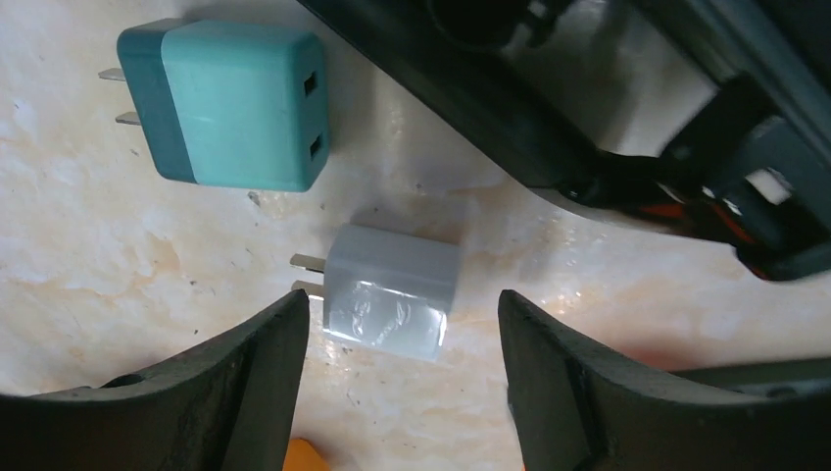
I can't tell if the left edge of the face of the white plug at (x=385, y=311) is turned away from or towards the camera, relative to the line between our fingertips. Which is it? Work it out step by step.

Normal (right, down, forward): (-0.16, 0.48, -0.86)
Line between the fingertips: (1.00, 0.01, 0.01)
Result: Away from the camera

